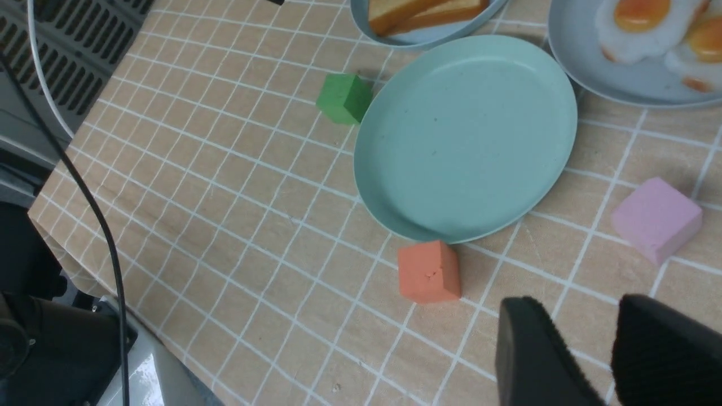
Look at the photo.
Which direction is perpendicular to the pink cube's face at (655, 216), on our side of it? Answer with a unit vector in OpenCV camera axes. [-0.51, -0.38, -0.78]
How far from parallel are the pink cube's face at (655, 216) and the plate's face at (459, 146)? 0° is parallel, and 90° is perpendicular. 1°
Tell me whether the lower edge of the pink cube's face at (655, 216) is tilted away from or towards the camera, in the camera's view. towards the camera
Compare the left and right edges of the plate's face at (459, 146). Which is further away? the left edge
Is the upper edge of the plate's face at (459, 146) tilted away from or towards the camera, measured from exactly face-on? away from the camera
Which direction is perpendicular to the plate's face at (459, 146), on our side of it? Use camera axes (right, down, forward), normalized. [-0.50, -0.36, -0.79]
